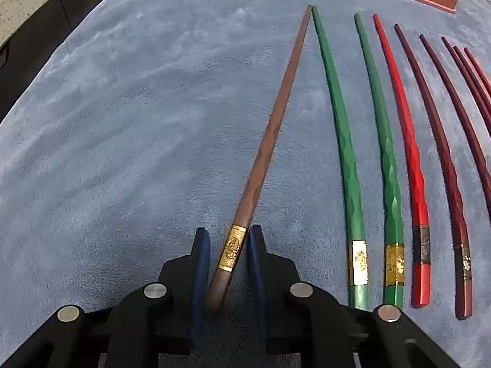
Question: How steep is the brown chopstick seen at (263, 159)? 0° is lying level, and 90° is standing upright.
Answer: 0°

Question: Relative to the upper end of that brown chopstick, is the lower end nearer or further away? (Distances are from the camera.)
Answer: Nearer

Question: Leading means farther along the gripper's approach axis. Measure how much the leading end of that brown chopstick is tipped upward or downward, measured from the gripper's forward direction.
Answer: 44° up

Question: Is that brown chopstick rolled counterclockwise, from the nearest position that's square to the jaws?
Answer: No

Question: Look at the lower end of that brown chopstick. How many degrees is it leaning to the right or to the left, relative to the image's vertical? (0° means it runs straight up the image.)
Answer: 18° left

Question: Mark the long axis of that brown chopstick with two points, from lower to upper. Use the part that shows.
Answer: (209, 311) and (309, 6)

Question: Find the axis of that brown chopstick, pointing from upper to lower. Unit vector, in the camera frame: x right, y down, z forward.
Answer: x=-0.30, y=0.85, z=-0.44

